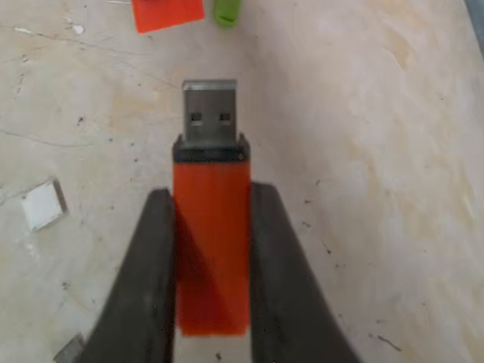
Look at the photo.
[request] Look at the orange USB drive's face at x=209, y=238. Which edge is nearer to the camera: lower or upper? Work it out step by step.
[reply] Normal (right, down, forward): [0.14, 0.36, -0.92]
Result: upper
